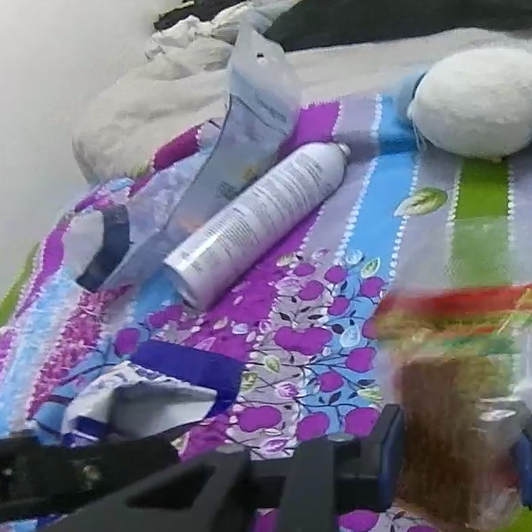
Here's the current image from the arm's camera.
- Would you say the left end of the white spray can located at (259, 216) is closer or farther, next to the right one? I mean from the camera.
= Closer.
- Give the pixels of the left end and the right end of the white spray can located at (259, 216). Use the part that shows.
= (178, 293) and (344, 144)
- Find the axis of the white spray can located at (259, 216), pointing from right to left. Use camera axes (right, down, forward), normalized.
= x=-0.67, y=0.64, z=-0.37
